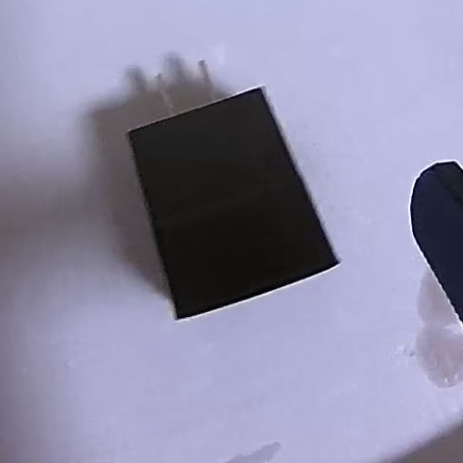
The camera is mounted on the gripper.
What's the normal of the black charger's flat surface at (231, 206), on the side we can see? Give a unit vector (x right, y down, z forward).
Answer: x=0.04, y=-0.07, z=-1.00
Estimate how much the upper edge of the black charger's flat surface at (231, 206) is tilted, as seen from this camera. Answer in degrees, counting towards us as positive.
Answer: -6
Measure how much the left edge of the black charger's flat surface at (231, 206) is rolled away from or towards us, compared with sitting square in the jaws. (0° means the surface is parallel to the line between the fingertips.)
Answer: Away from us by 4°.
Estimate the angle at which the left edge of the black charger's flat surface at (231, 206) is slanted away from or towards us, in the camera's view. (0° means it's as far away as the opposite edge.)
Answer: Towards us by 2°.
